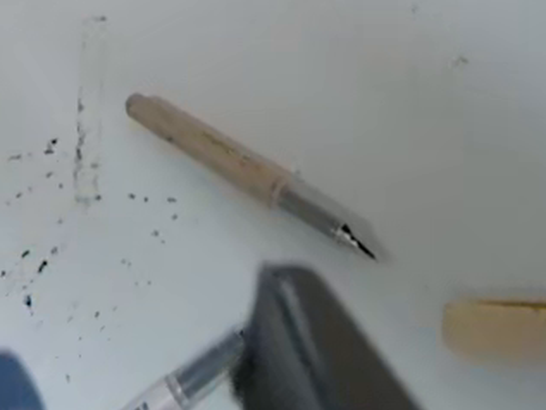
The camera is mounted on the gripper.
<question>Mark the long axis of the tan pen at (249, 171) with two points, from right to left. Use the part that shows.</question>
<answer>(383, 251) and (127, 97)</answer>
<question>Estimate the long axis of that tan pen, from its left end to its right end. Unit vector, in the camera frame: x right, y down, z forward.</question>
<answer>[0.75, 0.39, -0.54]</answer>
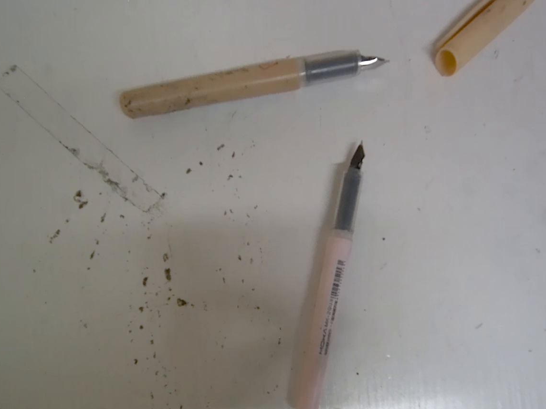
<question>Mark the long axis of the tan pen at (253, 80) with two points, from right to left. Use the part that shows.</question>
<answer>(386, 55) and (120, 106)</answer>
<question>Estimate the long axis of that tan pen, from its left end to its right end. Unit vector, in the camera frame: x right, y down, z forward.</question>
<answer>[0.97, -0.21, 0.10]</answer>
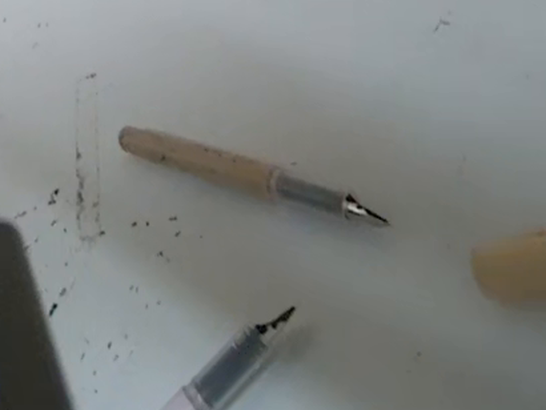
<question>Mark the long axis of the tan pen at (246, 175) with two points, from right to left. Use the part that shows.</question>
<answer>(387, 219) and (119, 135)</answer>
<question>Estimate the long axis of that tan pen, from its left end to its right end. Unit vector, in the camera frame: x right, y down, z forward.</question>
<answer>[0.78, 0.19, -0.59]</answer>
